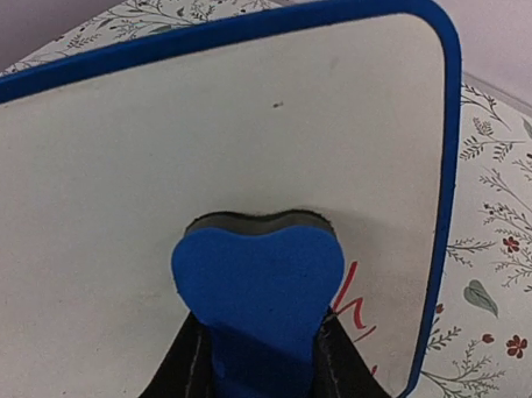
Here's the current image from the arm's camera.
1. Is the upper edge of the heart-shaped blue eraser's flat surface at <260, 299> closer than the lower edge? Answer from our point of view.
Yes
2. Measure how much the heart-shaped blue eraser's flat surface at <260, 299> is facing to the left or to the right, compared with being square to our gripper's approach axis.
Left by 4°
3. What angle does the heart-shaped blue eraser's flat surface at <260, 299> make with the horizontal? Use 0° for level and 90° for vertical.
43°
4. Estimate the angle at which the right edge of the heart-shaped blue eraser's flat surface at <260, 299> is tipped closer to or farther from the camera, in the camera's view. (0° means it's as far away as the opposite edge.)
Closer by 4°
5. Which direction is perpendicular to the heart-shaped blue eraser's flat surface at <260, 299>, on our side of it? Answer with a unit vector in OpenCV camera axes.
[-0.04, 0.16, -0.99]
